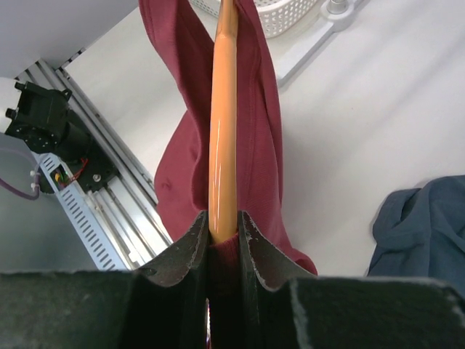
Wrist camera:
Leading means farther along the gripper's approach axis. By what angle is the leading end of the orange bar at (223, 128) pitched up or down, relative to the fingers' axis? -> 21° up.
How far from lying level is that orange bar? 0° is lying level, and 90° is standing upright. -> 2°.
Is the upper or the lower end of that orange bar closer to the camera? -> The lower end.
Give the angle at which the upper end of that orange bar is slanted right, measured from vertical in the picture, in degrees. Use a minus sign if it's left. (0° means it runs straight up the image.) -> 1
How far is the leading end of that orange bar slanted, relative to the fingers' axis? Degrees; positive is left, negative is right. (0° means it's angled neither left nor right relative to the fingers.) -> 0
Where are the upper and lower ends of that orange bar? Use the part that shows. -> (226, 0) and (221, 242)
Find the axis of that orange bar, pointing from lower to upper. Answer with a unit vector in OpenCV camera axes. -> [0.01, -0.94, 0.33]
